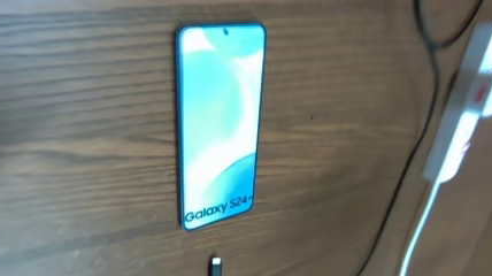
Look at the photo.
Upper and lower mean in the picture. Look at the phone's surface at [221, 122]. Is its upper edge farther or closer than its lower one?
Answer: closer
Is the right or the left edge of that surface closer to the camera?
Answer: the left edge
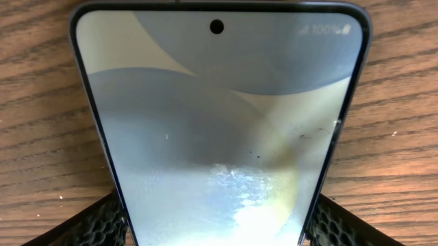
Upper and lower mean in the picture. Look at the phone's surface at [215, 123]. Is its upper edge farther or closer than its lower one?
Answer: closer
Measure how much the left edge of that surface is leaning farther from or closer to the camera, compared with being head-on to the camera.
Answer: 3° farther from the camera
